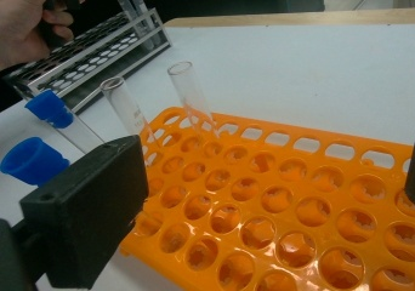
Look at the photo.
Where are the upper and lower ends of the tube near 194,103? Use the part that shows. 177,63 and 211,140
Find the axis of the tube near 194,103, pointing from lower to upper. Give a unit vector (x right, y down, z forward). (-0.31, -0.66, -0.69)
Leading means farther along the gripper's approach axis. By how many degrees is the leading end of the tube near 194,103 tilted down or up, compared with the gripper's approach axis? 60 deg down
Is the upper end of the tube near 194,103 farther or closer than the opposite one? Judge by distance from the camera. Closer
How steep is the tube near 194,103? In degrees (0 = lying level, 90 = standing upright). 84 deg
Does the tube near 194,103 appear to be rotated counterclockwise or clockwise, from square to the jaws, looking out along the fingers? Counterclockwise
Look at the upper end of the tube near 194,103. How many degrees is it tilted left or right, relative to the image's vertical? 24 deg left
